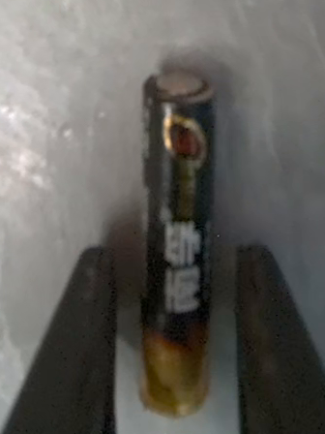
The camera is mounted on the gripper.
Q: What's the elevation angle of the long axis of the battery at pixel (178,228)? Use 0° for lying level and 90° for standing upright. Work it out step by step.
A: Ends: upper (181,71); lower (175,417)
Axis, lower to upper (right, down, forward): [0.01, -0.89, -0.45]
Up: [-0.09, 0.50, -0.86]
Result: 3 deg
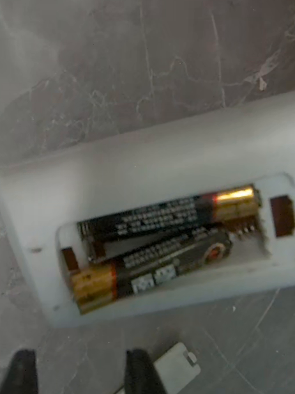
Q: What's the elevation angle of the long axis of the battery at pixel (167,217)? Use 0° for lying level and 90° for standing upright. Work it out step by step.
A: Ends: right (260,200); left (79,233)
Axis, left to right (right, down, forward): [0.98, -0.18, -0.08]
Up: [0.41, 0.19, -0.89]
Result: 26 deg
